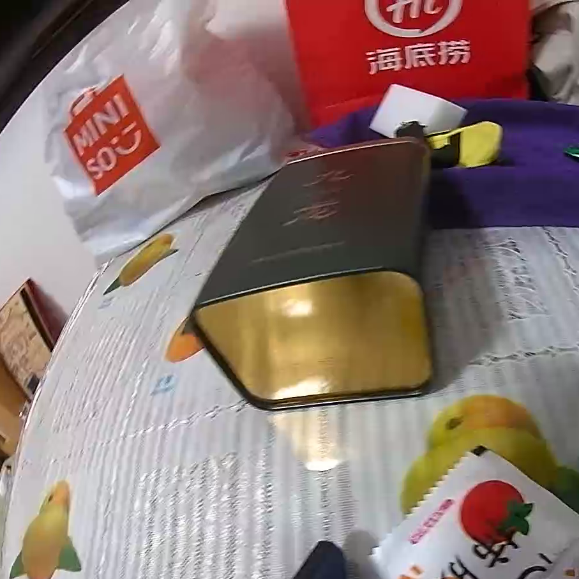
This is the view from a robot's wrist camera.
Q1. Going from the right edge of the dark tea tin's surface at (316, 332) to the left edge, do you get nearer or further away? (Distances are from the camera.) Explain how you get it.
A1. Normal (right, down, forward): (-0.21, 0.65, -0.73)
Result: Further away.

